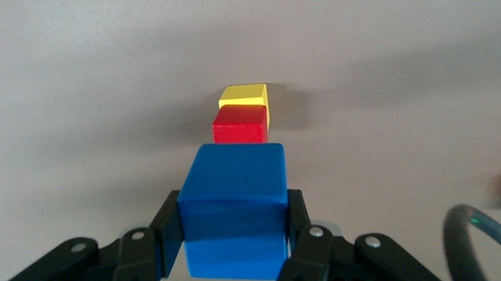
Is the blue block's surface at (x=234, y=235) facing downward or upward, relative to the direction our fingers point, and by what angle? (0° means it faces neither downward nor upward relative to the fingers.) down by 9 deg
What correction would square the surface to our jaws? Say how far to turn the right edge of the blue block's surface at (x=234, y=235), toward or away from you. turn it away from me by 4 deg
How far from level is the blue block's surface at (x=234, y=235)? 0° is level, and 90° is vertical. 6 deg
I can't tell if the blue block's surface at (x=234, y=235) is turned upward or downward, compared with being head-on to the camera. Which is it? down
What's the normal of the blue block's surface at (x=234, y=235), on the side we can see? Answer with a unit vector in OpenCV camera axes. x=-0.07, y=0.42, z=-0.91
